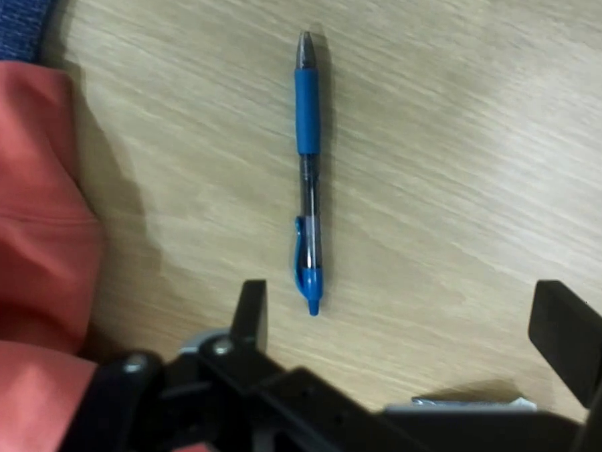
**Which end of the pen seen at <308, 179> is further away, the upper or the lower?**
Lower

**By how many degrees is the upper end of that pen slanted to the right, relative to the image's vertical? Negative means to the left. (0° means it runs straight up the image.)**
-1

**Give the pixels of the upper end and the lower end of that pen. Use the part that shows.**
<307, 31> and <310, 315>

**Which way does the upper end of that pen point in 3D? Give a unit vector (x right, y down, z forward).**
[-0.02, -0.94, -0.33]

